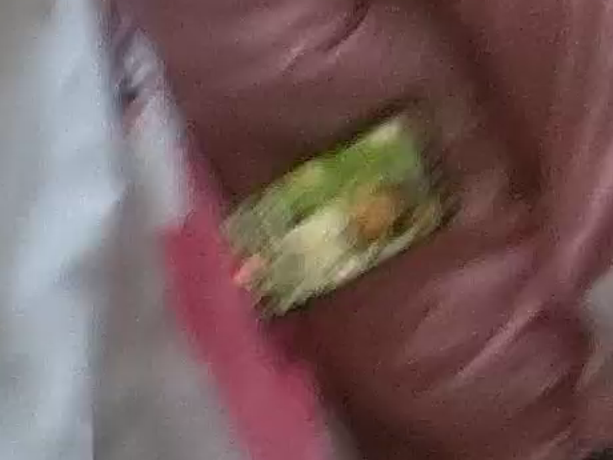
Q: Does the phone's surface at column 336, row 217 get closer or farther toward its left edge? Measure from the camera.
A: Closer.
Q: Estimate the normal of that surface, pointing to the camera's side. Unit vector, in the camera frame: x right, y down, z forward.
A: (0.26, 0.08, -0.96)
